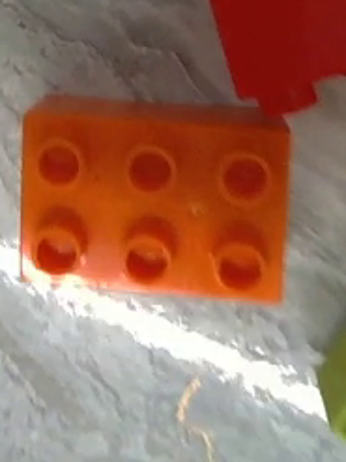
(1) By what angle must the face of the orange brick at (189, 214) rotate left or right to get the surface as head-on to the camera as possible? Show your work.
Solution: Normal (right, down, forward): (-0.06, 0.35, -0.94)
Result: Turn it 2° right
